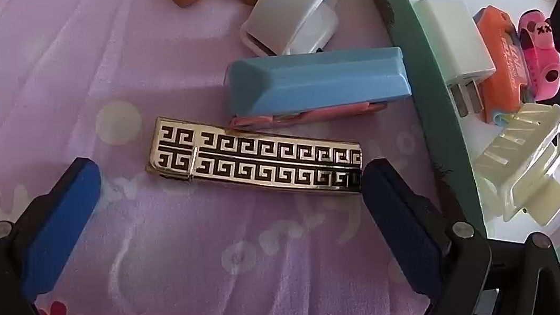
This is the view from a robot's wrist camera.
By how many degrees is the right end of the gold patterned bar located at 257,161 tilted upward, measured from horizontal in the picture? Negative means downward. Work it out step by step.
Ends: right 364,168; left 150,147
Result: -6
